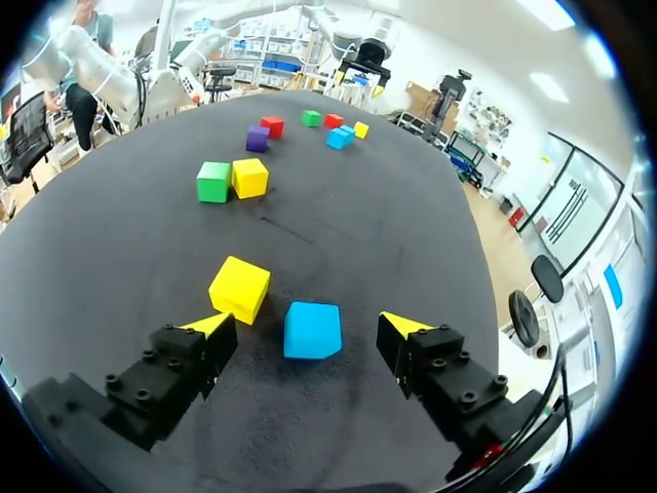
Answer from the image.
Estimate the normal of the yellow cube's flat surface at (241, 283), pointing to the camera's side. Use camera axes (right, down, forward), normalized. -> [0.32, -0.58, -0.75]
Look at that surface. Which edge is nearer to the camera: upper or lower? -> Lower
